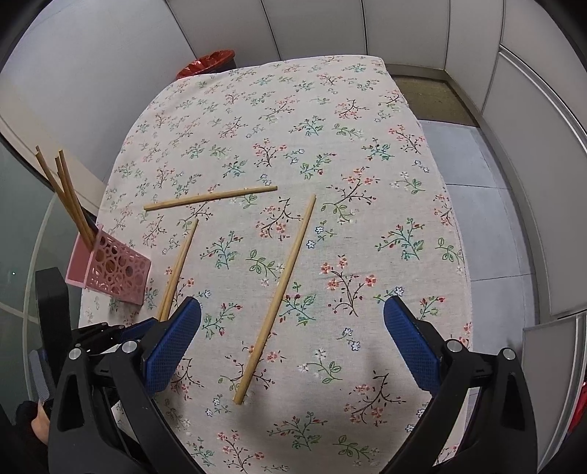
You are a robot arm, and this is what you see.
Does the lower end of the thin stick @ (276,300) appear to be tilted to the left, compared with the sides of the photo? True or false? true
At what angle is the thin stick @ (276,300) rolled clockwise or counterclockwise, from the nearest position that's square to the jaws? 23° CW
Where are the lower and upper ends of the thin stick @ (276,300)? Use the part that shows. (237,404) and (315,194)
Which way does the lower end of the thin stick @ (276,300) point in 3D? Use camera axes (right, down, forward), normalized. x=-0.33, y=0.88, z=-0.34
